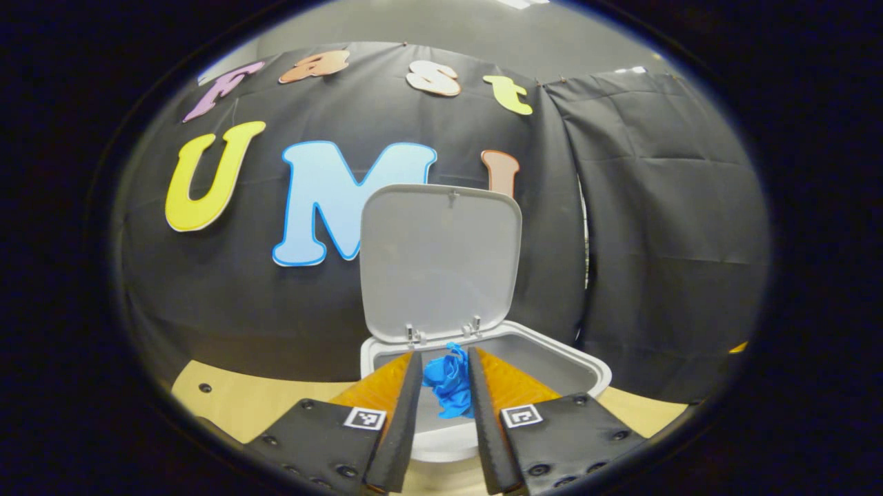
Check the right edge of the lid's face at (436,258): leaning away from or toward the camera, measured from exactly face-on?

away

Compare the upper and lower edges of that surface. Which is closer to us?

upper

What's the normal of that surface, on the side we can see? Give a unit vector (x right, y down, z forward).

[0.41, 0.08, -0.91]

